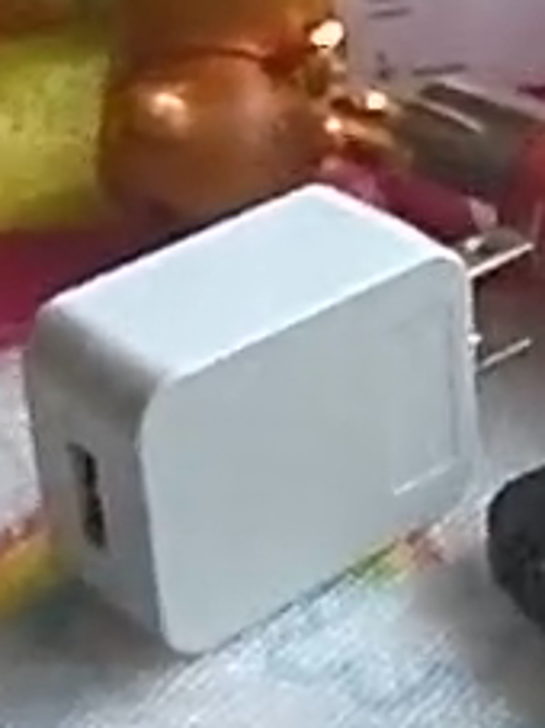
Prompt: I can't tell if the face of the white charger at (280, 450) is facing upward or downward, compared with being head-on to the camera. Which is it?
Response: downward

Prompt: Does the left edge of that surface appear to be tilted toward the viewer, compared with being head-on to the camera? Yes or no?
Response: yes

